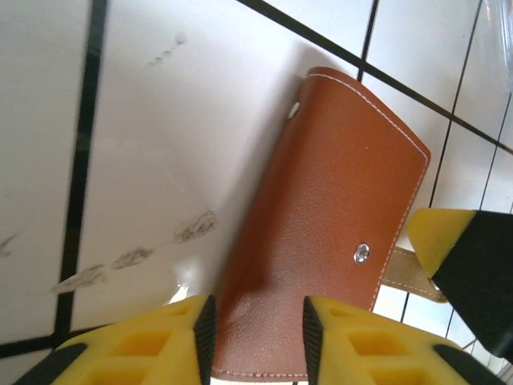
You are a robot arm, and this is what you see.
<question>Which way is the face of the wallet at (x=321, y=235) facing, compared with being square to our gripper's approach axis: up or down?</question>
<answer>Up.</answer>
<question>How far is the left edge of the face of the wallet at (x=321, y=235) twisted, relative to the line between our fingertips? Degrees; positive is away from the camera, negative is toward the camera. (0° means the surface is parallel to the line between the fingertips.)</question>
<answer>-31</answer>
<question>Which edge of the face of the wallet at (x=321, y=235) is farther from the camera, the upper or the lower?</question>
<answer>Lower.</answer>
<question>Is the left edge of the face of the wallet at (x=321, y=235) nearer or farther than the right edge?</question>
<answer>Nearer.</answer>
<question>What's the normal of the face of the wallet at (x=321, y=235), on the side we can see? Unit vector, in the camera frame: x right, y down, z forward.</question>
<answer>[0.51, 0.18, -0.84]</answer>
